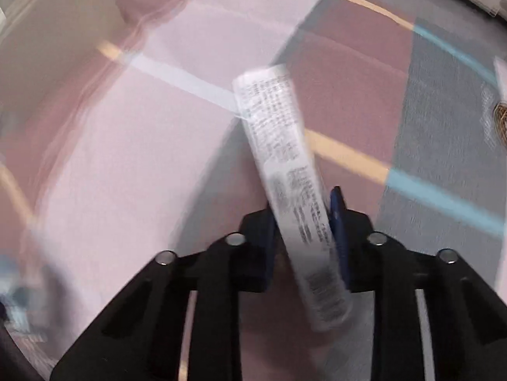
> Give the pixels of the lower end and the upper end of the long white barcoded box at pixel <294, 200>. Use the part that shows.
<336, 327> and <259, 69>
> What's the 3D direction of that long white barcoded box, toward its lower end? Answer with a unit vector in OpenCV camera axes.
(0.28, 0.95, 0.13)
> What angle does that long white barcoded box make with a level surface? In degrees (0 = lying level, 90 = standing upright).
20°
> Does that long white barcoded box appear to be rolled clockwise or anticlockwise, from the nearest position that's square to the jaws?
anticlockwise
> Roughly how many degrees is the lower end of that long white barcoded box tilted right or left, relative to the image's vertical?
right by 17°
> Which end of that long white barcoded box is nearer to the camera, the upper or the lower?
the upper end
